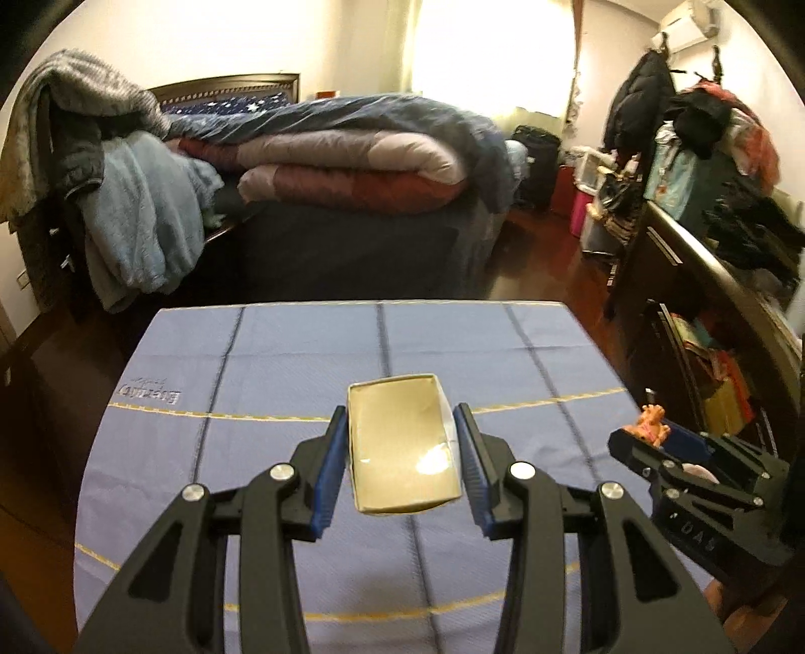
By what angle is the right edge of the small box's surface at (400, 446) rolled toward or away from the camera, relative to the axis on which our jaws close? toward the camera by 1 deg
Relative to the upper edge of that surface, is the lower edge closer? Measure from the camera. yes
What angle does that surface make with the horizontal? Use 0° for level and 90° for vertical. 10 deg
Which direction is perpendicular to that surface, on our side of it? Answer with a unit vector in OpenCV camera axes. [-0.01, -0.66, -0.75]
